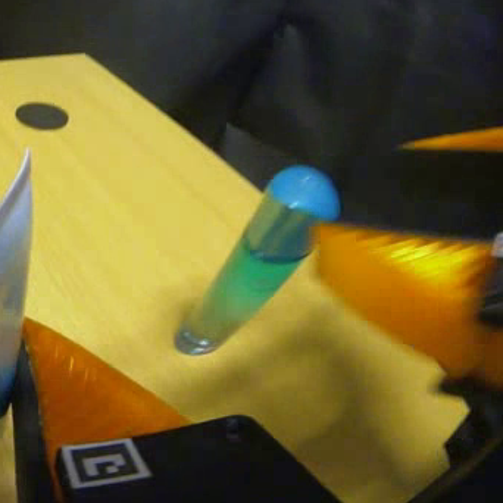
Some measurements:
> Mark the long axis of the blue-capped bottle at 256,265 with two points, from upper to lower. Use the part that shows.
316,170 and 184,353
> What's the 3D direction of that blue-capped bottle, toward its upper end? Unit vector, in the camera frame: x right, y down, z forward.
x=0.40, y=-0.67, z=-0.63
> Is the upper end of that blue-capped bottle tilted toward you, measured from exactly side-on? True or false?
true
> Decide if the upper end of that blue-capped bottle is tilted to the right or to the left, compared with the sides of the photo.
to the right
